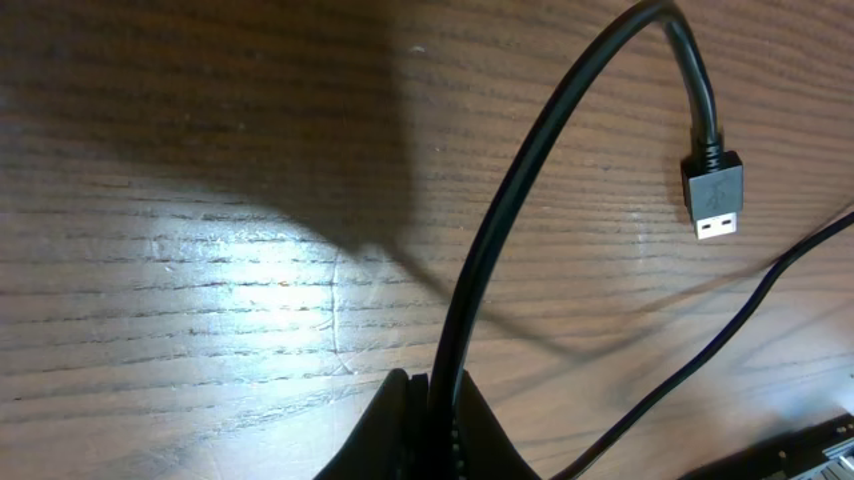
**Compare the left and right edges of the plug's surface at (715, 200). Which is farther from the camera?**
Right

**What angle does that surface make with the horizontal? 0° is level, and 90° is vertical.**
18 degrees

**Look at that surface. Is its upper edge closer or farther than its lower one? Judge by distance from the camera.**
Closer

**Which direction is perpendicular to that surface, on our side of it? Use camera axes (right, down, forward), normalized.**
x=0.11, y=0.73, z=-0.68

